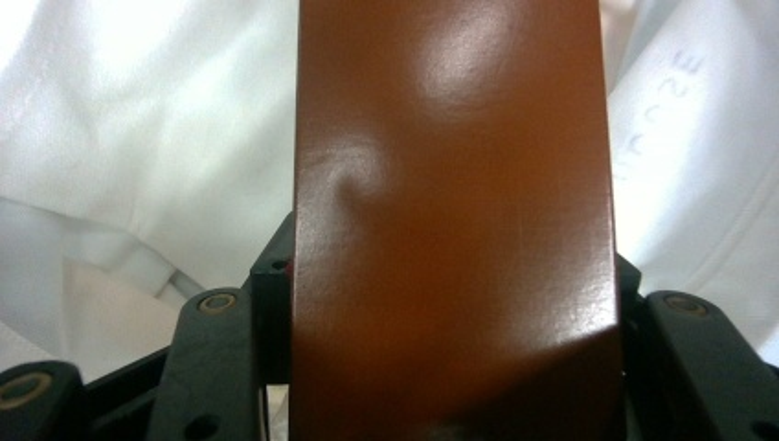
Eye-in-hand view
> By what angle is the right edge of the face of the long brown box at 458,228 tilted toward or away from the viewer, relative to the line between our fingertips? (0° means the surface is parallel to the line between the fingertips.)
1 degree toward
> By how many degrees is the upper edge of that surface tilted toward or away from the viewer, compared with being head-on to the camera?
6 degrees away
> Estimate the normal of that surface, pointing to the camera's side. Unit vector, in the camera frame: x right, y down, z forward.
x=-0.01, y=-0.12, z=-0.99
